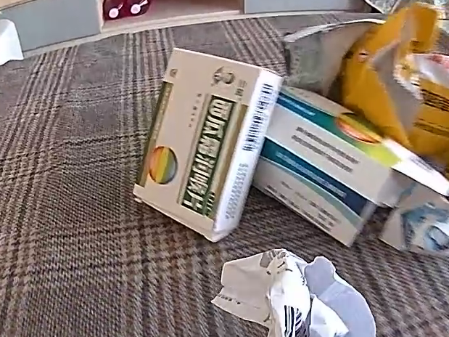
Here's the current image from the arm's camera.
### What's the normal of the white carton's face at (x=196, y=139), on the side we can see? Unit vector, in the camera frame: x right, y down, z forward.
[-0.54, -0.01, -0.84]

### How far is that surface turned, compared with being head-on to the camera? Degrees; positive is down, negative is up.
-5

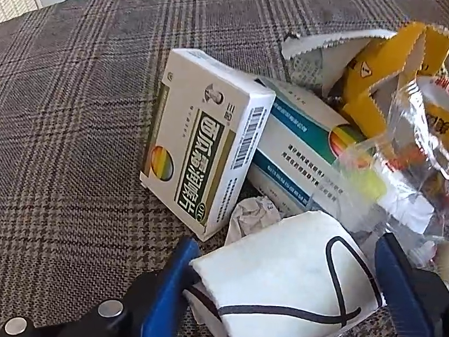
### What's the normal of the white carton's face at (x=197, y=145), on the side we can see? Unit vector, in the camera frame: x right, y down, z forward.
[-0.63, 0.22, -0.74]

